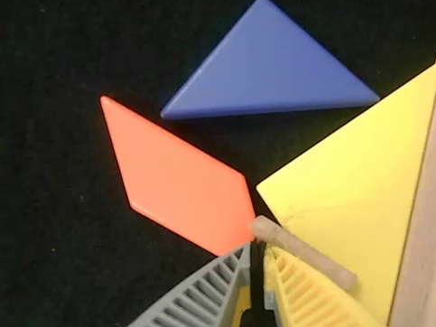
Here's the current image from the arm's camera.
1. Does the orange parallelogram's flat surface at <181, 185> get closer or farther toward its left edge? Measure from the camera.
Farther
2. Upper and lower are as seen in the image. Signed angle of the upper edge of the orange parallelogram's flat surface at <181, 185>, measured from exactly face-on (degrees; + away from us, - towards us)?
0
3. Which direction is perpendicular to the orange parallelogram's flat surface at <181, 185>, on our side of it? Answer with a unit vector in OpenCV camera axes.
[-0.11, -0.05, -0.99]
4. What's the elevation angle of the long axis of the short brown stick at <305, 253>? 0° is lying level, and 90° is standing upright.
3°
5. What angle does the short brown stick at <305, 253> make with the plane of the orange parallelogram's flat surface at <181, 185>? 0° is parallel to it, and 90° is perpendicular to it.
1°
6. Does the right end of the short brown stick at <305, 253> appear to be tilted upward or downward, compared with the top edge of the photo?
Downward
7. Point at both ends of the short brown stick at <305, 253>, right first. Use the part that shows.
<360, 285> and <252, 221>
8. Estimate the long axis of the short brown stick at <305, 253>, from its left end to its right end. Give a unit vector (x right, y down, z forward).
[0.85, 0.51, -0.10]
